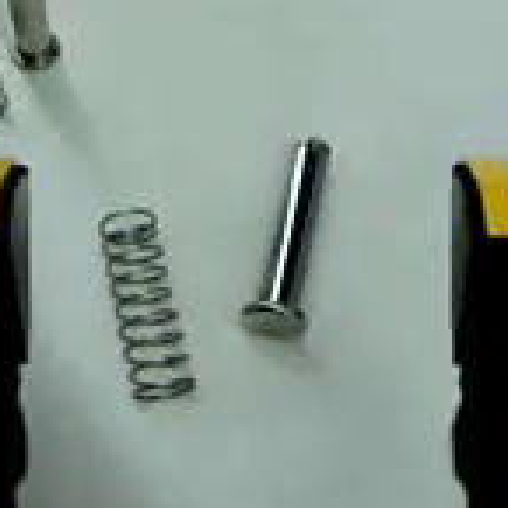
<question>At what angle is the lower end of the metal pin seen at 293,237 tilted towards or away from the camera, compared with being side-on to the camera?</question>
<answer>33 degrees towards the camera</answer>
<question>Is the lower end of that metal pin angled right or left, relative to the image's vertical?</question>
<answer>Left</answer>
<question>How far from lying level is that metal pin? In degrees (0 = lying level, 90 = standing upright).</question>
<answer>6 degrees</answer>
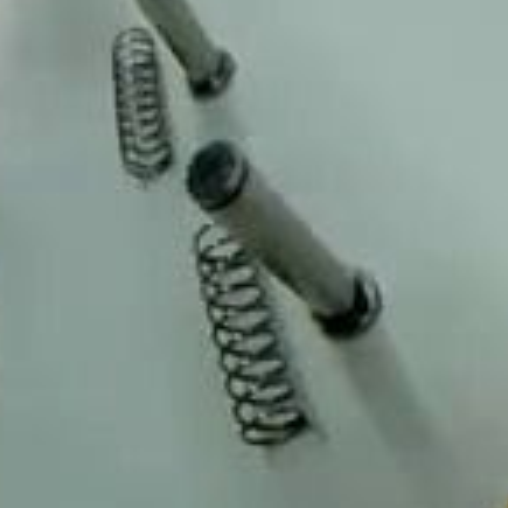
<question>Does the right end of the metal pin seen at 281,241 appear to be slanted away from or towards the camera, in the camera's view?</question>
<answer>Away from the camera</answer>
